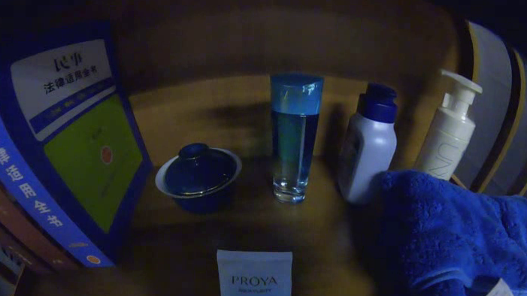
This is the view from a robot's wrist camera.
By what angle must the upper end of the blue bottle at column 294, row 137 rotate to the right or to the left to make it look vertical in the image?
turn it left by 6°
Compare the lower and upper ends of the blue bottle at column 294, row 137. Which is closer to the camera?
upper
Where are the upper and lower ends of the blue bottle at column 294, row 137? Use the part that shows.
column 300, row 73 and column 286, row 202
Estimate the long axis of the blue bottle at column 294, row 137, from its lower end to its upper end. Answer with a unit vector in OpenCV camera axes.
(0.00, -0.83, -0.56)
